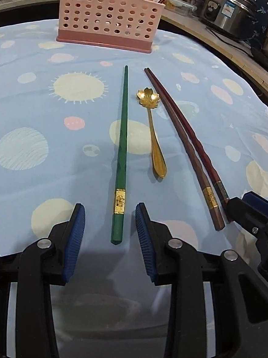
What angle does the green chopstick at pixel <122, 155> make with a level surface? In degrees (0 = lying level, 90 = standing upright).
2°
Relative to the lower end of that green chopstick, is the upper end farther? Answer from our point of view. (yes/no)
yes
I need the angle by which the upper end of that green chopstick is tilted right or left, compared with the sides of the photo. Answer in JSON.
{"direction": "right", "degrees": 3}
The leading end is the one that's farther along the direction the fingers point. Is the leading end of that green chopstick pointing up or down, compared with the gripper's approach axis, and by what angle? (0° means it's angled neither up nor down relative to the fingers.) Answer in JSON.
{"direction": "up", "degrees": 38}
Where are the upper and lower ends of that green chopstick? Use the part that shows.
<126, 65> and <116, 244>
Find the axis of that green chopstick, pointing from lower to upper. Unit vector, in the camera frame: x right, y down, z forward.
(0.01, -0.85, 0.52)
